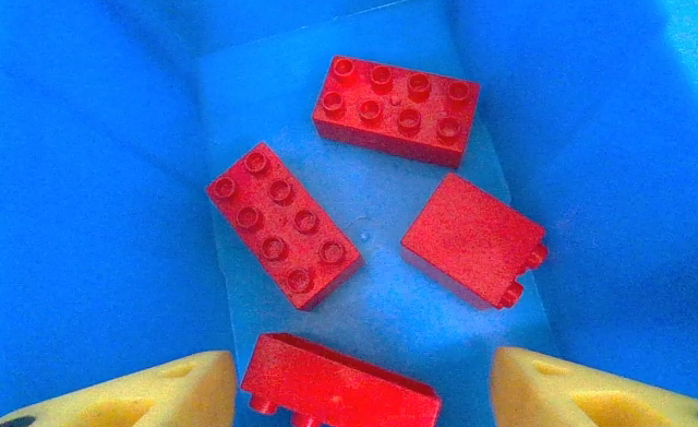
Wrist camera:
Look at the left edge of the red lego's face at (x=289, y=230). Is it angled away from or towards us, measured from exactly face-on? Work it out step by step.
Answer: Normal (right, down, forward): [-0.17, -0.25, -0.95]
Result: away
